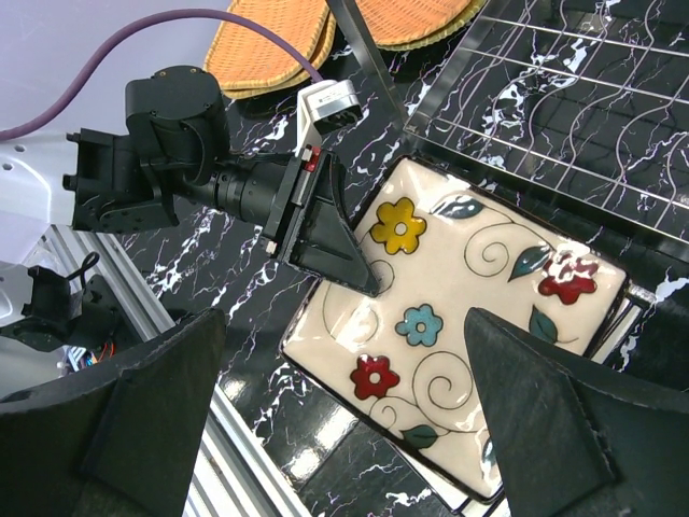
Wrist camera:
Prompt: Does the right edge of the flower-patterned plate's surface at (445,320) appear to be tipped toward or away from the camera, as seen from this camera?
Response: toward the camera

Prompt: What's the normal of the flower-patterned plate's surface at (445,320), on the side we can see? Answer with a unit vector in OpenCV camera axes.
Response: (-0.41, -0.24, -0.88)

